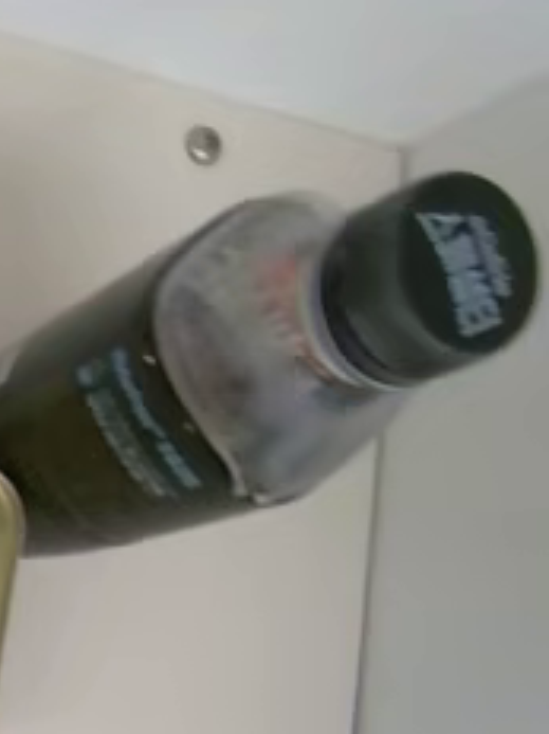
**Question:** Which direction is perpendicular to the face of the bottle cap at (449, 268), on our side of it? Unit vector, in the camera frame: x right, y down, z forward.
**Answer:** x=0.64, y=-0.25, z=-0.72

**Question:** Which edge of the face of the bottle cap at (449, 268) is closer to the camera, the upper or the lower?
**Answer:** The lower edge.

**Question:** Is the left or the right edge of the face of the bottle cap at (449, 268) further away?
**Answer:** The right edge.

